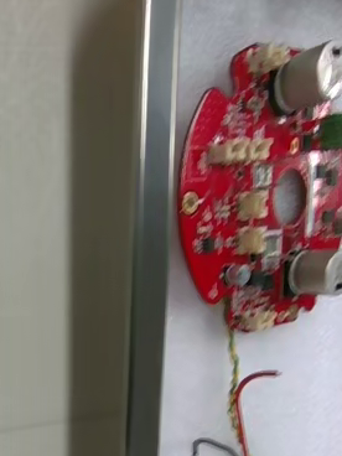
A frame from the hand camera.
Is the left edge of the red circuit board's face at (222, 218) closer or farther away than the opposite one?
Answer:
closer
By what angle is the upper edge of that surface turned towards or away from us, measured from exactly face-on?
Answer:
3° away
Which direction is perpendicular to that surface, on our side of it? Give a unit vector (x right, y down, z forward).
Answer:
[0.58, -0.04, -0.81]
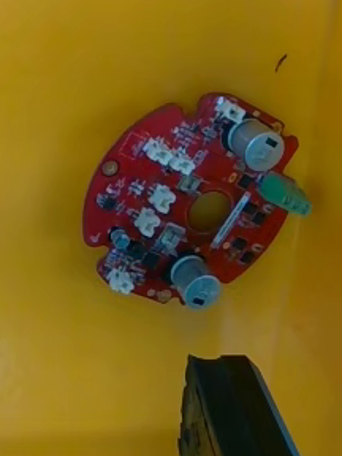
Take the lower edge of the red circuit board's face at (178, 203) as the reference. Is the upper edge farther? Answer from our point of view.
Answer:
no
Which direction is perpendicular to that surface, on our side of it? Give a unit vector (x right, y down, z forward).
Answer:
[0.42, 0.51, -0.76]
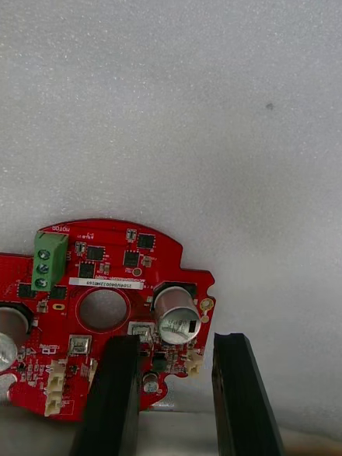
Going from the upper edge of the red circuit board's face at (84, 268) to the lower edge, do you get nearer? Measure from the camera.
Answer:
no
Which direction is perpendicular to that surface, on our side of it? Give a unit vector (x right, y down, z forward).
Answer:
[0.17, 0.30, -0.94]
